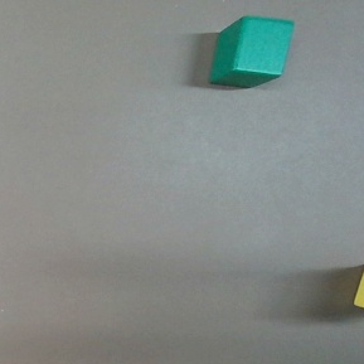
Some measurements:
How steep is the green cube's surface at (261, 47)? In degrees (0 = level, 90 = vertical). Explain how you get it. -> Normal (right, down, forward): [0.39, 0.00, -0.92]
Up: [0.38, -0.01, -0.92]
Result: 1 deg.
